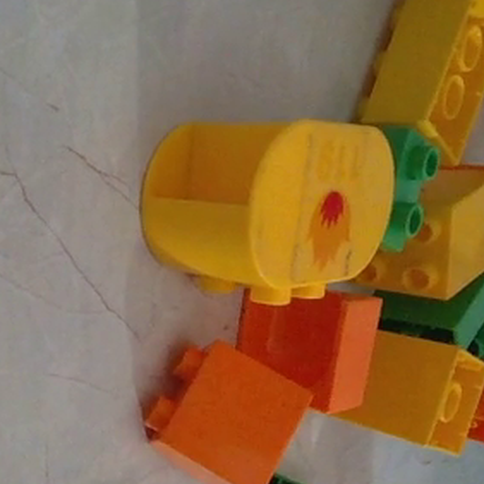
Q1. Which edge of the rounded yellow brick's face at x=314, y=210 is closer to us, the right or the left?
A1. Left.

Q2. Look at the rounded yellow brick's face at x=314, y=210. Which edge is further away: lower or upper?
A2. Lower.

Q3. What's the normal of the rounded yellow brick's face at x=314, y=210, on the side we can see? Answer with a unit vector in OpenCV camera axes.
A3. x=0.82, y=0.13, z=-0.56

